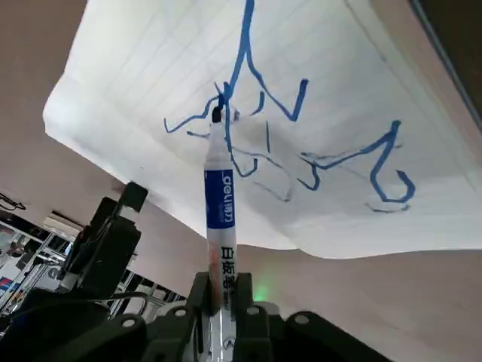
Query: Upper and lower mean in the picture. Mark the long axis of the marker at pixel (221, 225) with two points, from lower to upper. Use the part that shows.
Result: (226, 361) and (216, 105)
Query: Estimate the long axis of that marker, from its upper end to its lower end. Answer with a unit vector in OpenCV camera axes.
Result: (0.03, 1.00, 0.06)
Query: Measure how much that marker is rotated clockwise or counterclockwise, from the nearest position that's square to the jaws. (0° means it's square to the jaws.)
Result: counterclockwise by 1°
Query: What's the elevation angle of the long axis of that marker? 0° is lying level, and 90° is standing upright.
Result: 49°
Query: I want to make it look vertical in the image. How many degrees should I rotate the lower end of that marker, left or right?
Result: turn it left by 2°
